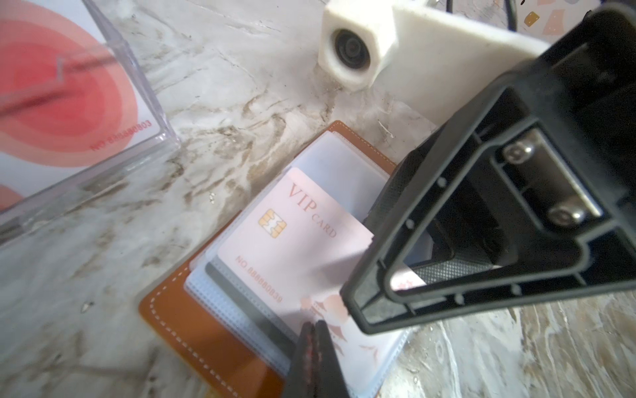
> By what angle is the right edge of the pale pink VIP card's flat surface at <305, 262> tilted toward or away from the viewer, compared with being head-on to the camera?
1 degree away from the viewer.
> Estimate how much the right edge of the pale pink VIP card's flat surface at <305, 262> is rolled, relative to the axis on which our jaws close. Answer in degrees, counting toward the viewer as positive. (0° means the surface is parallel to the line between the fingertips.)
-2
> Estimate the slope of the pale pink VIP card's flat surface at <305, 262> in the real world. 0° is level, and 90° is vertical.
18 degrees.
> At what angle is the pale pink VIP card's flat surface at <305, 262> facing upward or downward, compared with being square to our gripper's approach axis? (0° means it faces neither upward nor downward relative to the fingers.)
40 degrees upward.
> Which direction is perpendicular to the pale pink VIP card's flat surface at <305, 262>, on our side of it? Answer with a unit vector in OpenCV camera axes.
[0.07, -0.27, -0.96]
